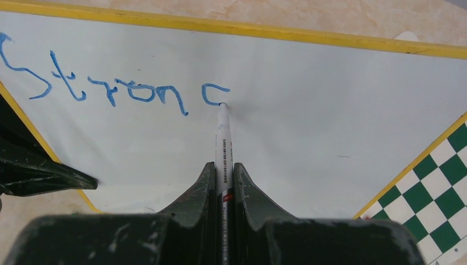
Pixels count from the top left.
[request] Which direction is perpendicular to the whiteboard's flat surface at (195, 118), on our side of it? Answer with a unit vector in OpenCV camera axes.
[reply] [-0.04, 0.72, -0.69]
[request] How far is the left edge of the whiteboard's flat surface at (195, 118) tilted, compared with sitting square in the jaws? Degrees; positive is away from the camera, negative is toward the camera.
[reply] 2
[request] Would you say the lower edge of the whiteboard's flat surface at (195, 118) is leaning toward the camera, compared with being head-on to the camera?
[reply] nope
